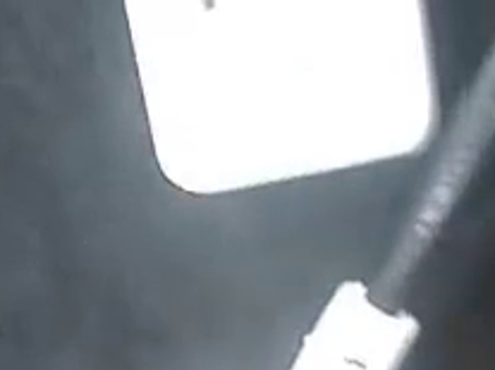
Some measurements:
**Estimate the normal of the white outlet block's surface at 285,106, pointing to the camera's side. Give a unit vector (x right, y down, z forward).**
x=-0.22, y=0.11, z=-0.97

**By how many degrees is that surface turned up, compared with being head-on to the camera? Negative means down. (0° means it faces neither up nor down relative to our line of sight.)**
-3

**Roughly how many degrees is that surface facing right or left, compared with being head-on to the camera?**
left by 11°

